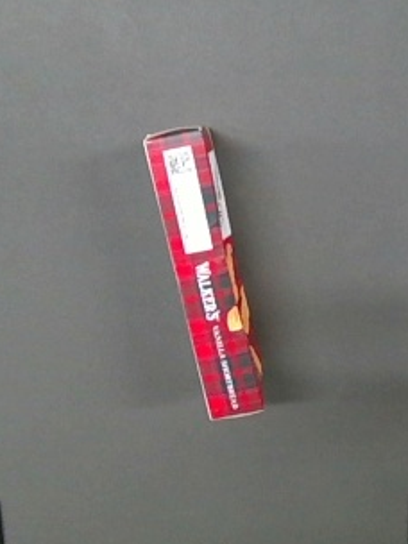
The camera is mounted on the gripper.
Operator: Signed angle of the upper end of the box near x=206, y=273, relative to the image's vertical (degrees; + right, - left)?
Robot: -13
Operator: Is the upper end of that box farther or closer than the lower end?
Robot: Closer.
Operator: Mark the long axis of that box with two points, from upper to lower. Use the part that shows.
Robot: x=171, y=129 and x=240, y=415
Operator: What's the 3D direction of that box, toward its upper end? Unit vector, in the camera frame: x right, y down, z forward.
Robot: (-0.23, -0.95, -0.20)
